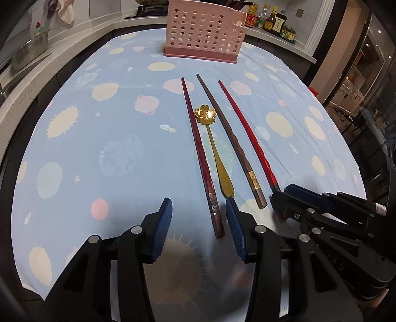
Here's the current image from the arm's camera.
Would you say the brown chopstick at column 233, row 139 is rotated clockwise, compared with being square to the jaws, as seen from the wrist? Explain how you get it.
Ends: upper column 197, row 74; lower column 263, row 208
Axis, lower to upper (right, down, forward): [-0.27, -0.84, 0.47]
Fingers: [-0.01, -0.27, 0.96]
Result: no

